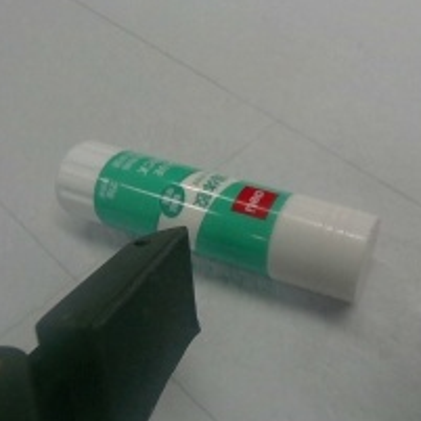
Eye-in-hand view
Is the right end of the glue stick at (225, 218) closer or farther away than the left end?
closer
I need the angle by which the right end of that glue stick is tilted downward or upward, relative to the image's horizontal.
17° down
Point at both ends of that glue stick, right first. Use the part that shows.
(367, 262) and (60, 167)
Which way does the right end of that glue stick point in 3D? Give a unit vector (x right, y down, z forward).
(0.87, 0.28, -0.40)
